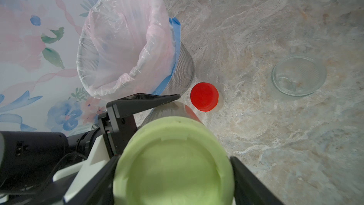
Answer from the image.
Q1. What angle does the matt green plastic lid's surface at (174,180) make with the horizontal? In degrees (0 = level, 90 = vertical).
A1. 33 degrees

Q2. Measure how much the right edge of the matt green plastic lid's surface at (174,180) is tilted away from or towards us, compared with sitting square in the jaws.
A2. away by 1 degree

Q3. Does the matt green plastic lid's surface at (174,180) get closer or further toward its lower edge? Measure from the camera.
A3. further

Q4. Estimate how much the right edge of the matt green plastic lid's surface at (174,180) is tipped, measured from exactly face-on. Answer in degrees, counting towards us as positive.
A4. 0

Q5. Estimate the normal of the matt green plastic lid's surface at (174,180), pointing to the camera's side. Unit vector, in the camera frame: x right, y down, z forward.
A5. (0.05, 0.19, -0.98)

